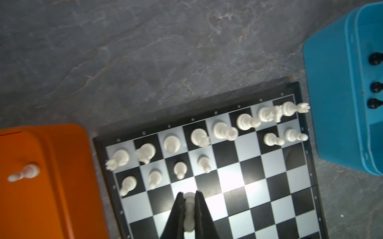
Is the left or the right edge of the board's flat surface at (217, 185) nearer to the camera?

the left edge

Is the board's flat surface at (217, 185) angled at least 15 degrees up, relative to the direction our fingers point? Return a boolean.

true

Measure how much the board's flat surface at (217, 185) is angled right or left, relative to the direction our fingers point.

5 degrees right

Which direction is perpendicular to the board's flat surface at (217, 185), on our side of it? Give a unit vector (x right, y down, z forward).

(0.10, 0.03, -0.99)

